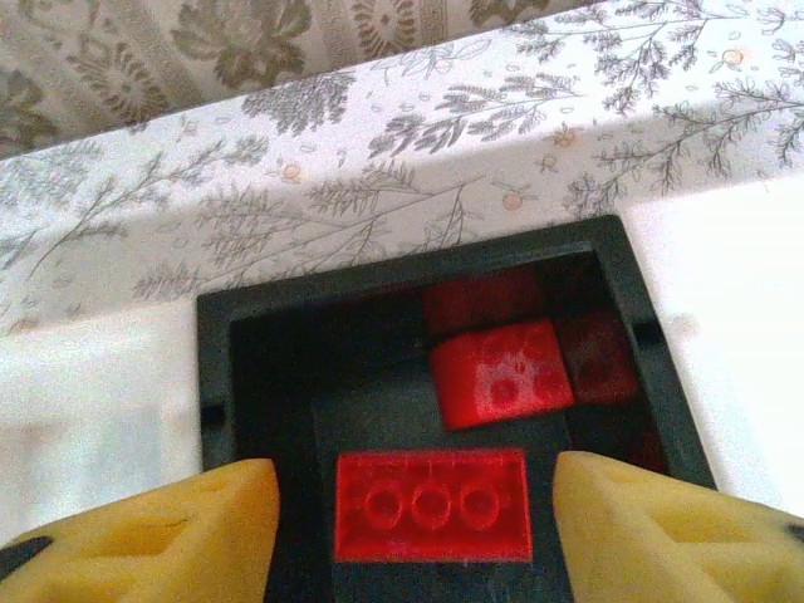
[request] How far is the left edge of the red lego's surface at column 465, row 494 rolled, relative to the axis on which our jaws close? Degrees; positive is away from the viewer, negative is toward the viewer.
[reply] 8
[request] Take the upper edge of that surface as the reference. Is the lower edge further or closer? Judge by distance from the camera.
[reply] Closer.
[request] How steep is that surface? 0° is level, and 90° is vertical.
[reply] 11°.
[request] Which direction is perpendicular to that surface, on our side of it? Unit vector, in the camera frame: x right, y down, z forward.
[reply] (-0.16, -0.49, -0.85)
